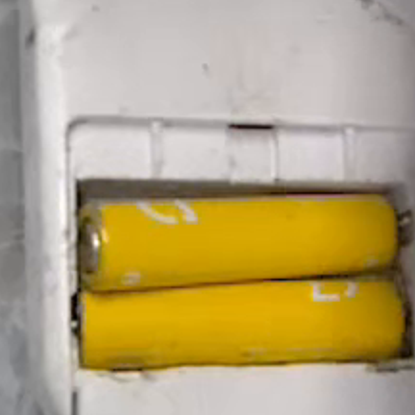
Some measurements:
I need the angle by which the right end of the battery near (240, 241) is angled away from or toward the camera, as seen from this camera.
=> 16 degrees away
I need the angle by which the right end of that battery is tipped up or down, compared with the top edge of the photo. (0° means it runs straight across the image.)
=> 3 degrees up
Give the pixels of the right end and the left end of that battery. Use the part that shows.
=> (397, 233) and (80, 249)
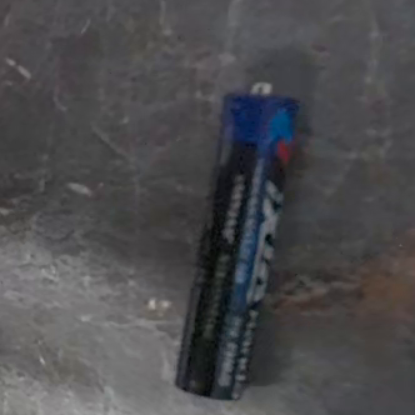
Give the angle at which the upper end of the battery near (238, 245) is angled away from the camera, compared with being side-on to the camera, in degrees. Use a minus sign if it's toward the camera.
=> -3
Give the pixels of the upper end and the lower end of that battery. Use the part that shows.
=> (272, 85) and (205, 396)
